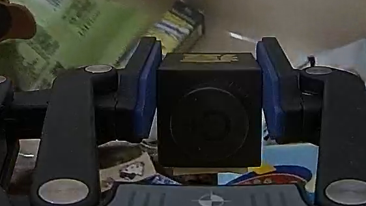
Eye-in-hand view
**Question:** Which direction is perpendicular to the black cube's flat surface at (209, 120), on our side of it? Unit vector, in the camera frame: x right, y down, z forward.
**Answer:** (-0.05, 0.29, -0.96)

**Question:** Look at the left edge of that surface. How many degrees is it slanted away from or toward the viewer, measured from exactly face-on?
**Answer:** 0 degrees

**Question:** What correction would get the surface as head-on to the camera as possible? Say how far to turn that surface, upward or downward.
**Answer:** Turn it 19 degrees upward

